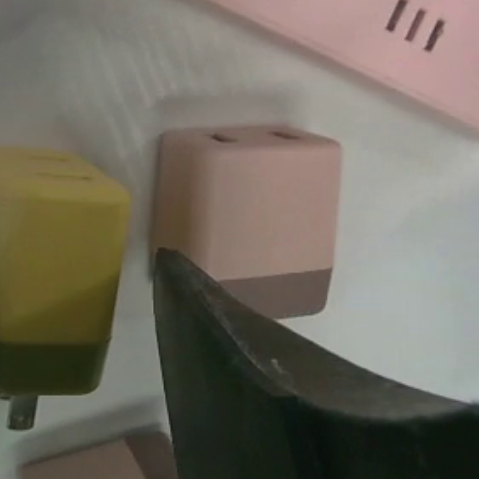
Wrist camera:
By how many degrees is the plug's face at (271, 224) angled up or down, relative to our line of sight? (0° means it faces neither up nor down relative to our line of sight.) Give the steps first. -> Normal (right, down, forward): [0.49, 0.29, -0.82]
Result: Down by 18 deg
